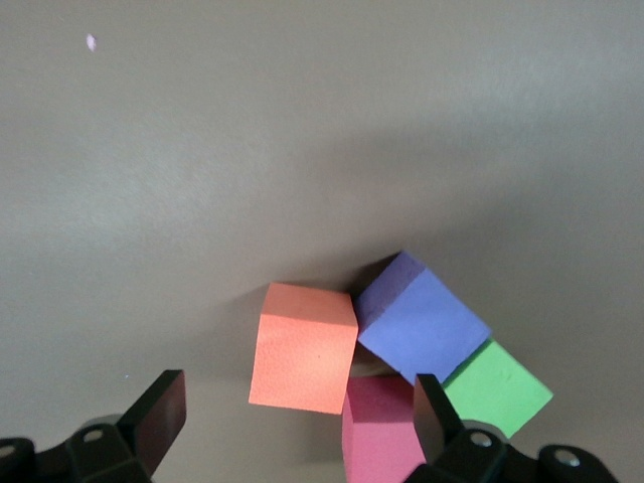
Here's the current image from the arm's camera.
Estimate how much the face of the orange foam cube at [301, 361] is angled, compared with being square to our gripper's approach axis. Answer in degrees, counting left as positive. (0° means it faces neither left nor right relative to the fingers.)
-1
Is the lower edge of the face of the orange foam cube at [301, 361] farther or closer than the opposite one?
farther
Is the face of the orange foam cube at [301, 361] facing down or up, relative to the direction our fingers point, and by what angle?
5 degrees down
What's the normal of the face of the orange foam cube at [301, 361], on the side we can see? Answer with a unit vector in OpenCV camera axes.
(0.02, 0.16, -0.99)
